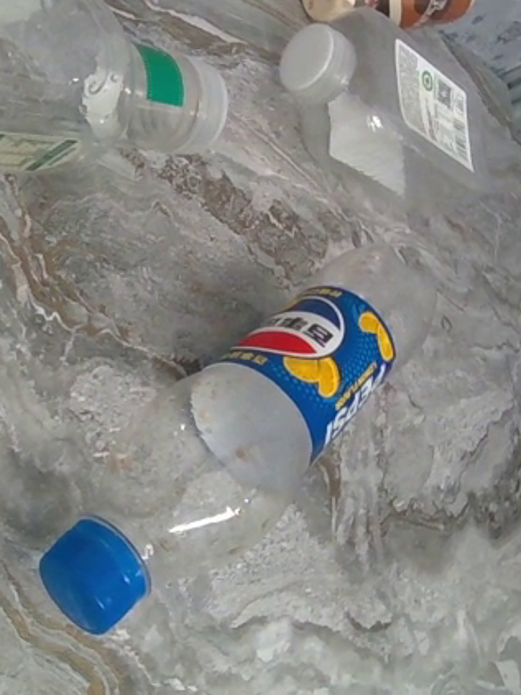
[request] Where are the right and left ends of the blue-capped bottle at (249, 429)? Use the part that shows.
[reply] (425, 260) and (61, 609)
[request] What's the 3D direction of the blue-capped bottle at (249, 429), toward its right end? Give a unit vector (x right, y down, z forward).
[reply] (0.59, -0.50, 0.64)
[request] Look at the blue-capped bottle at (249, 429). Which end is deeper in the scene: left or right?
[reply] Right
